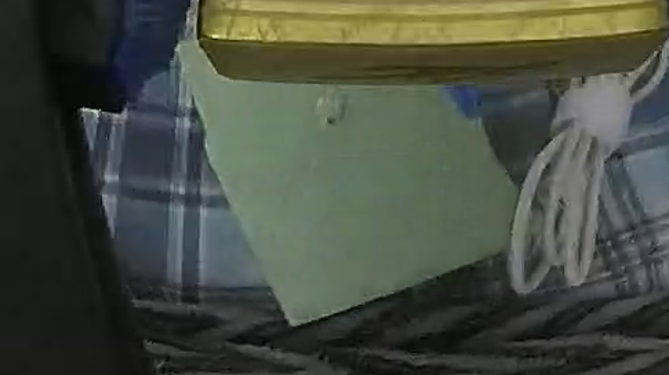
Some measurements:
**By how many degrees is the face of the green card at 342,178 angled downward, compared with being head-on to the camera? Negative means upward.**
-25

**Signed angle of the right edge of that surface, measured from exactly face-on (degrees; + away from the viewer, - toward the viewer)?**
0

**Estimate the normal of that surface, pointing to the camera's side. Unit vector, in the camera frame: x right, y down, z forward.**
x=-0.01, y=-0.41, z=-0.91

